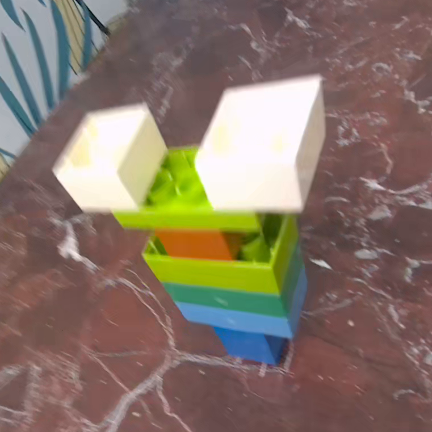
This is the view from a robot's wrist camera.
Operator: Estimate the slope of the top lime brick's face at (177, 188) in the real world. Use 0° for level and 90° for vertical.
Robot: 5 degrees
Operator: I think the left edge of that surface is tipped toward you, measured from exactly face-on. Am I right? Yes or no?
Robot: no
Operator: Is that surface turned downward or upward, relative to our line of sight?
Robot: up
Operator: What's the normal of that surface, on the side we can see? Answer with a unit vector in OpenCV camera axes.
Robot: (-0.33, -0.61, -0.73)
